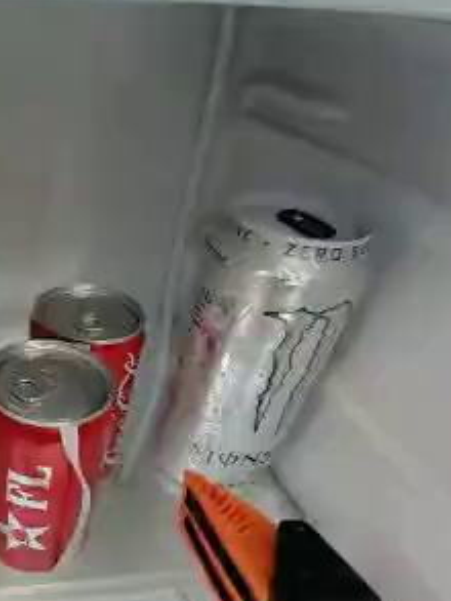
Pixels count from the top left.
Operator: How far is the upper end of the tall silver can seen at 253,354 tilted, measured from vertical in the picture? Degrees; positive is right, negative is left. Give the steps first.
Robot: Ends: upper 314,200; lower 197,492
Result: 22
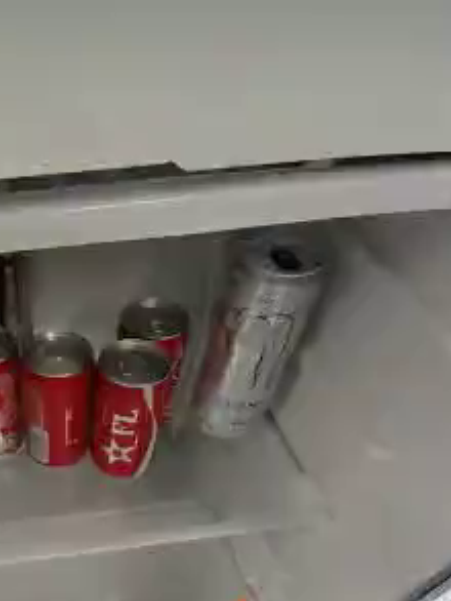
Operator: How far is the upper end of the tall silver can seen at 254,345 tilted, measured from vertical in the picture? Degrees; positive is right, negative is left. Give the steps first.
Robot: Ends: upper 297,237; lower 216,438
Result: 22
